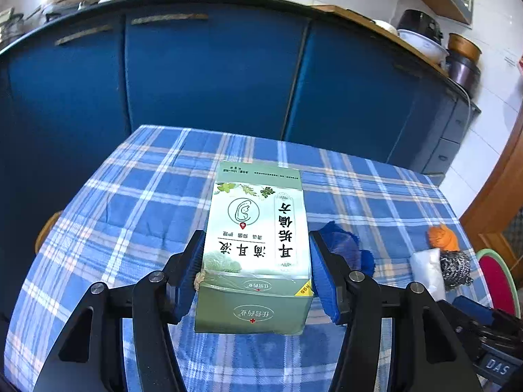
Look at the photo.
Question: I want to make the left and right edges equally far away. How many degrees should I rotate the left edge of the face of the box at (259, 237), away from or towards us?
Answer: Turn it 9 degrees away from us

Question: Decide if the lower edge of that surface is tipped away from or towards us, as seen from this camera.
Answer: Towards us

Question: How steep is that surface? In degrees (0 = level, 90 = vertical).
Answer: 8 degrees

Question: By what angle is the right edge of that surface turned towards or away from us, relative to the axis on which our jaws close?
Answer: 7 degrees away from us

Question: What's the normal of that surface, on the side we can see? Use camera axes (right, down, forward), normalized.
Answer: x=0.15, y=-0.61, z=-0.78

